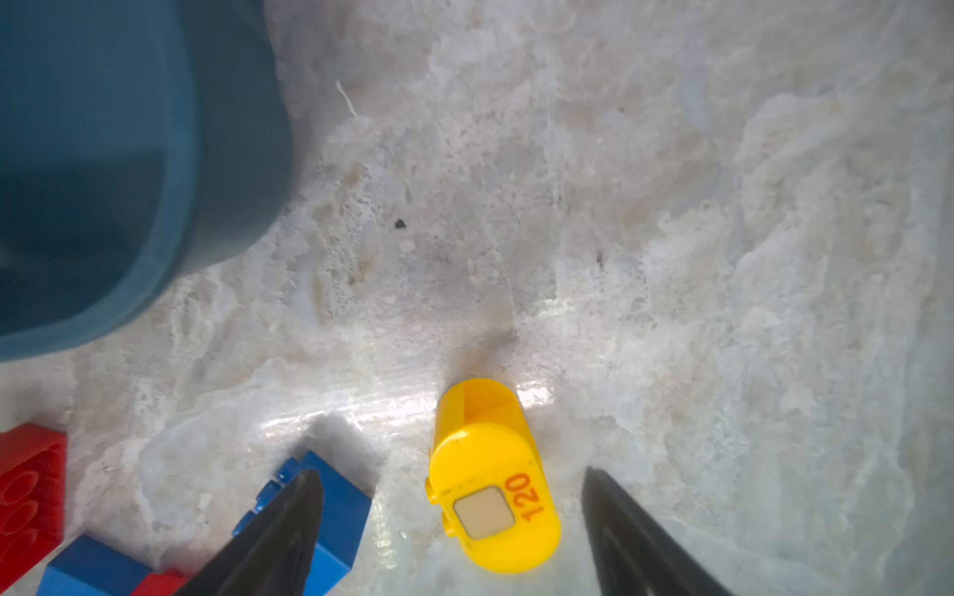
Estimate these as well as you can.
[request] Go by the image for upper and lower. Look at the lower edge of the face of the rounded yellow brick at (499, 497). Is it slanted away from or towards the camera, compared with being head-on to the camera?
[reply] Away
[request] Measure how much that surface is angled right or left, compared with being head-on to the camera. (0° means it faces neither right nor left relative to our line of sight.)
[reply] Right by 6°
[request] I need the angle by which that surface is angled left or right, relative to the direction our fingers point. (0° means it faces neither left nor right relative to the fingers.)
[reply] Left by 3°
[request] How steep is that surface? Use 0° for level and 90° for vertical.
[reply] 0°
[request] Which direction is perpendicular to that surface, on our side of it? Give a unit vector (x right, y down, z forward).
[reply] [0.03, 0.26, -0.97]
